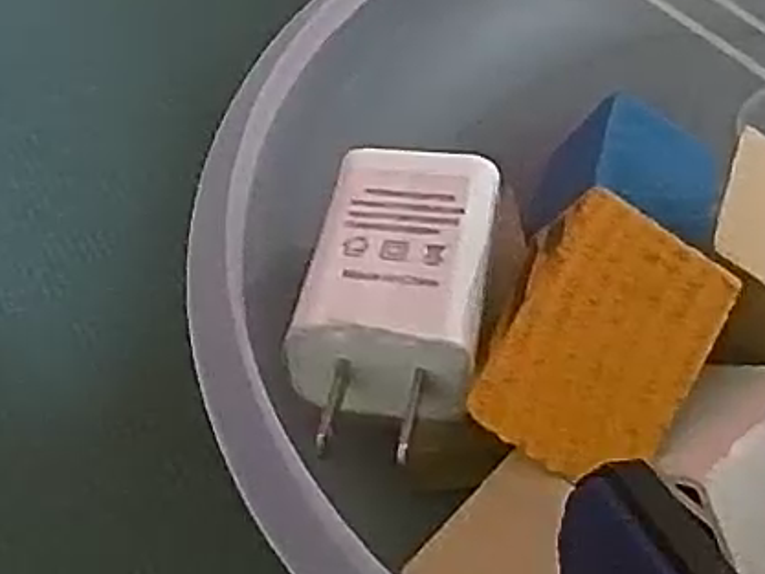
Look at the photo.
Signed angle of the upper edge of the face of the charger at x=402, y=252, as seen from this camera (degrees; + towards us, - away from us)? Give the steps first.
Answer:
Normal (right, down, forward): x=-0.05, y=-0.66, z=-0.75
Result: -43
